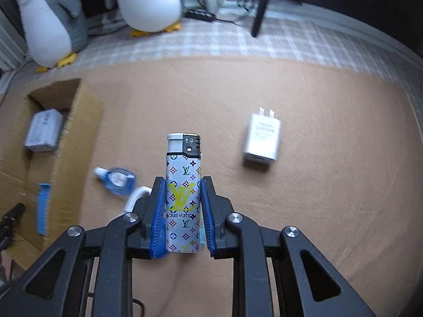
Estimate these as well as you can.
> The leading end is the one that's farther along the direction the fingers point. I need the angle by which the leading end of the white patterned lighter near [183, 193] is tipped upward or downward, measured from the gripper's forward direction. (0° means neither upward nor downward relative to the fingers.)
64° up.
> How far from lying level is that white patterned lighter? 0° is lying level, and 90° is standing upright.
14°.
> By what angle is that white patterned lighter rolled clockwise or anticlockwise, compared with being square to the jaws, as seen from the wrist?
0°.
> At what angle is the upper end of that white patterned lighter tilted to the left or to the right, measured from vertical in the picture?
0°.
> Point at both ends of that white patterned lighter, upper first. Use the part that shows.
[183, 133] and [183, 252]
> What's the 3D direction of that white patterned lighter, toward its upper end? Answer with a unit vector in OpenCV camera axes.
[-0.02, -1.00, 0.07]
